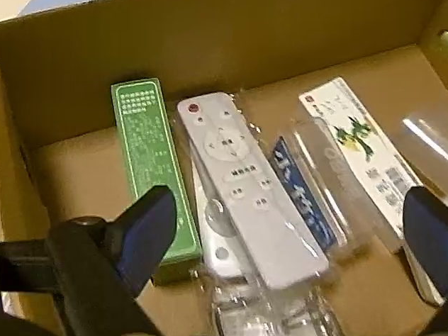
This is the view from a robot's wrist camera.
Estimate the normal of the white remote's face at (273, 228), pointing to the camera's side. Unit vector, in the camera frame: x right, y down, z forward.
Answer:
[0.02, -0.45, -0.89]
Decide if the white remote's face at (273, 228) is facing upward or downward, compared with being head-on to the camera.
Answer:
up
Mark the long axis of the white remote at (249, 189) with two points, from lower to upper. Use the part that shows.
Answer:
(303, 284) and (197, 92)
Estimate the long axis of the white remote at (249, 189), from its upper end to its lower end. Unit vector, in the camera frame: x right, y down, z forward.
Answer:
[0.42, 0.80, -0.44]
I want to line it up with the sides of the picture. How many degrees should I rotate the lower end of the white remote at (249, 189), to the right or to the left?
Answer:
turn it 29 degrees left
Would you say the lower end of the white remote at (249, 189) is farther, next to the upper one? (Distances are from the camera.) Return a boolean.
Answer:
false
